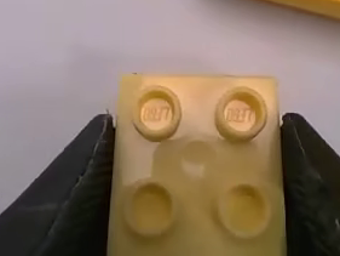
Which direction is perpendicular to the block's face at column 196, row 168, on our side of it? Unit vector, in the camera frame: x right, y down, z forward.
[-0.01, -0.13, -0.99]
